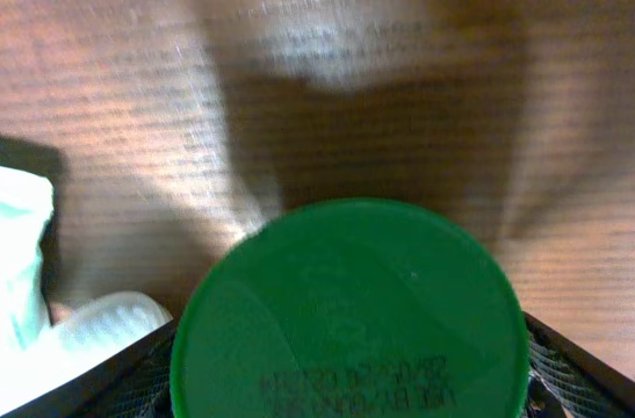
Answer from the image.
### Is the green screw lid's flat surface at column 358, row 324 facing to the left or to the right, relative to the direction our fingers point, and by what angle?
3 degrees to the left

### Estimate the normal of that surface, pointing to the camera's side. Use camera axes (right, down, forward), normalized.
(-0.12, -0.33, -0.93)

